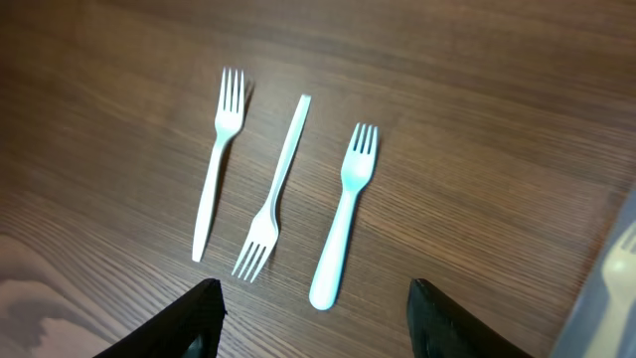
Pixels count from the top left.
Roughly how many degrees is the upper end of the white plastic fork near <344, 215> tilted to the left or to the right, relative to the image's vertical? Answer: To the right by 15 deg
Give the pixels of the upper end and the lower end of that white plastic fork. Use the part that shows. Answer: <369, 125> and <318, 309>
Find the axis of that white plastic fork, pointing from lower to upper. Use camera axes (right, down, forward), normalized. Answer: x=0.26, y=-0.96, z=0.00
